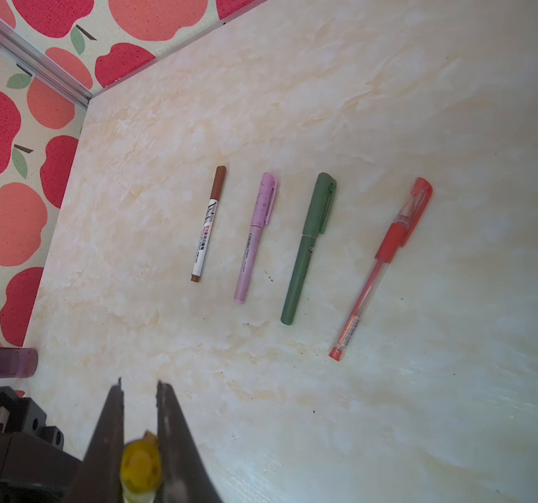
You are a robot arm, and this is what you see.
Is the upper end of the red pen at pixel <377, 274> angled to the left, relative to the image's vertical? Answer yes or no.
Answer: No.
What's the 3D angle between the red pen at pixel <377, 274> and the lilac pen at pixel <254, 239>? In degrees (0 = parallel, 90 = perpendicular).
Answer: 12°.
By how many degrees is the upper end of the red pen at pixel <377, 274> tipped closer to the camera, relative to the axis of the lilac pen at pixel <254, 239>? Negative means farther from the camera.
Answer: 2
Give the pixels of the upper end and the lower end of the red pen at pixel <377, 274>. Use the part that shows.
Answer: <427, 179> and <332, 358>
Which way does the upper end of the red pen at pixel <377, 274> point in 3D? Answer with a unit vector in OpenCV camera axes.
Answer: (0.43, -0.90, 0.06)
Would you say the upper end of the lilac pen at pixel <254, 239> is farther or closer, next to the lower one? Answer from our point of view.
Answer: Farther.
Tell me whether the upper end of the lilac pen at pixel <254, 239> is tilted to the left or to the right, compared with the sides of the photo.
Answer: Right.
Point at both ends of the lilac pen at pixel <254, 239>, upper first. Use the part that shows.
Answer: <272, 173> and <237, 303>
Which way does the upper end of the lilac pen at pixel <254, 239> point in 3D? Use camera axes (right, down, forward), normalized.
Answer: (0.25, -0.96, 0.14)
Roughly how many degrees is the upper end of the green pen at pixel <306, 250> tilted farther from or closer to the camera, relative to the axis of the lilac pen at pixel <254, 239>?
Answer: Closer by 1°.
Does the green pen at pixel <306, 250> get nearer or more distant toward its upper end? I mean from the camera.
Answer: More distant.
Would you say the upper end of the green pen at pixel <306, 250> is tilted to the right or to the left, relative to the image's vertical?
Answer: Right.
